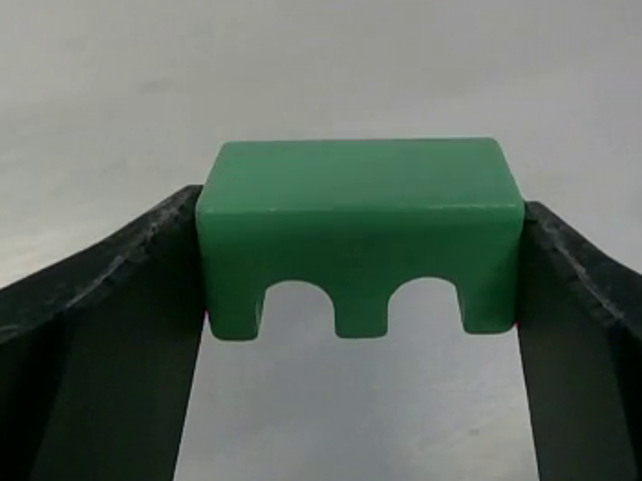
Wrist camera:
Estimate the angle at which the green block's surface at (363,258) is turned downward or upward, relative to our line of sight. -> Down by 32 deg.
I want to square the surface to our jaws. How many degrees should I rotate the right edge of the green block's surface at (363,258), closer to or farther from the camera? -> Turn it closer to the camera by 2 deg.
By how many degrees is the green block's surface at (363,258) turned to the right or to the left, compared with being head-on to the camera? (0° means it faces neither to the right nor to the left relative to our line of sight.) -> 0 deg.
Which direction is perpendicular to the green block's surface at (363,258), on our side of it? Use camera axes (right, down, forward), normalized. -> [-0.05, 0.51, -0.86]
